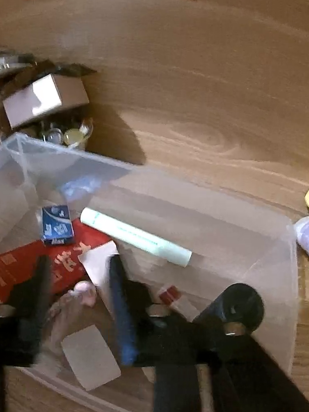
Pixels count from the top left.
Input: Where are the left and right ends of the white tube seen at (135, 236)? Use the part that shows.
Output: (81, 213) and (189, 259)
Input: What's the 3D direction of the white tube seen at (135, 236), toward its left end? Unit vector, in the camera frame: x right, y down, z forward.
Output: (-0.93, -0.36, 0.12)
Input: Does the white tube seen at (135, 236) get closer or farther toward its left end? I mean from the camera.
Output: farther
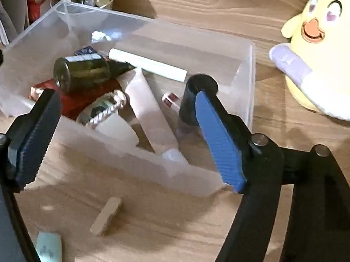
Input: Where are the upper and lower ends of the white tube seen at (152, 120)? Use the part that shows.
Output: (128, 71) and (176, 168)
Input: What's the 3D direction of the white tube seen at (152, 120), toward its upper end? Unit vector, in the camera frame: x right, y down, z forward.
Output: (-0.45, -0.81, 0.38)
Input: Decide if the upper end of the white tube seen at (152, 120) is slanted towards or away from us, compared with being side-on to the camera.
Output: away
